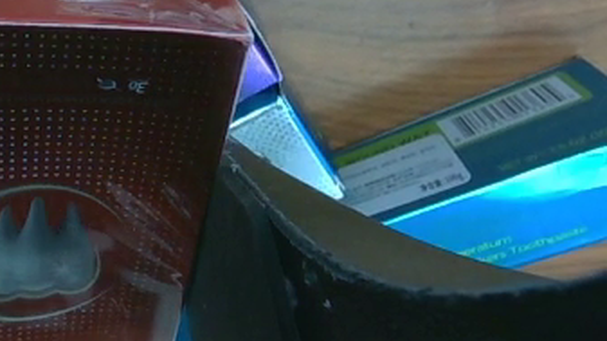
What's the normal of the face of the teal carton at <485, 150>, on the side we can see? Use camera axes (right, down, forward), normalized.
[-0.34, -0.73, -0.59]
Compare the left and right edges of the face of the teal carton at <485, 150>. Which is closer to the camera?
The right edge.
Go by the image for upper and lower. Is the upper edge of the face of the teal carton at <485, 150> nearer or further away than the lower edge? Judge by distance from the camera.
Further away.
